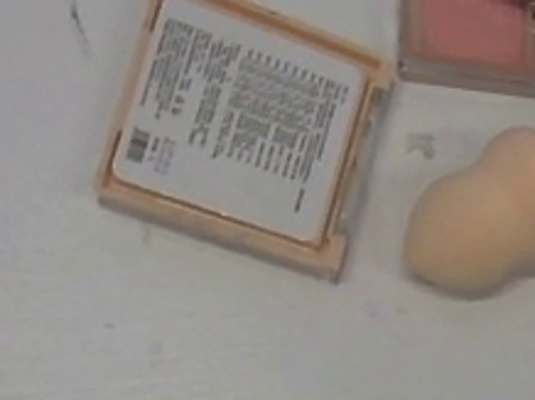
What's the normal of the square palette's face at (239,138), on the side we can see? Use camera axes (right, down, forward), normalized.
[0.01, -0.40, -0.92]

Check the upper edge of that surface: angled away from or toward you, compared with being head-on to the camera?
away from me

